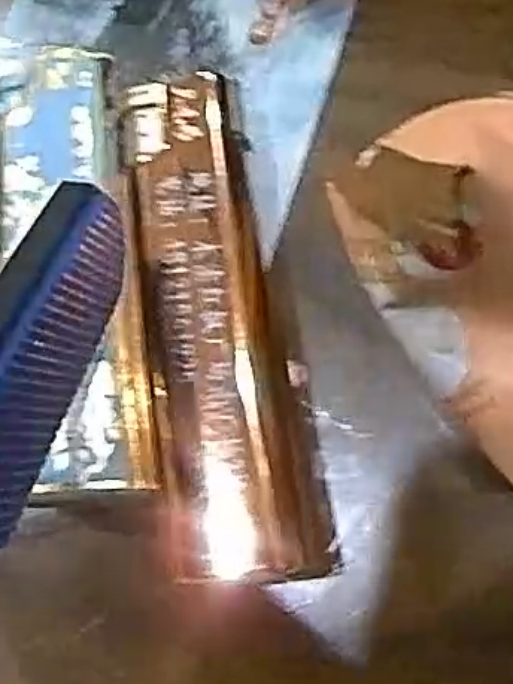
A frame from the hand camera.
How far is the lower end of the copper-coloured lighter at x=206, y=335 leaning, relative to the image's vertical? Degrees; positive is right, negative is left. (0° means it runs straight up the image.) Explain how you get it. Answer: Ends: lower x=267, y=587; upper x=160, y=77
Result: 12
